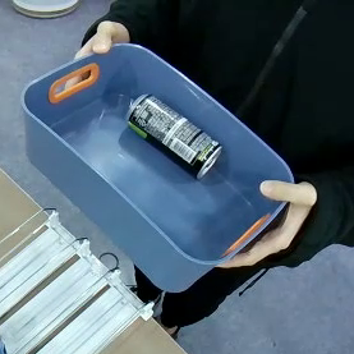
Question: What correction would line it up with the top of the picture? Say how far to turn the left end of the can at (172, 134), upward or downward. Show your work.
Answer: Ends: left (131, 104); right (212, 165)
Result: Turn it 37° downward

